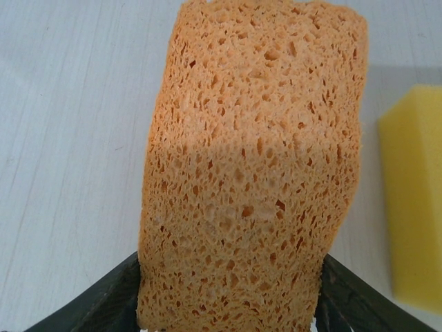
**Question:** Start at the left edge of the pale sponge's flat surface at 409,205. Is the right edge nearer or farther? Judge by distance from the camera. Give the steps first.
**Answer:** Normal (right, down, forward): (-1.00, -0.07, 0.02)
Result: Nearer

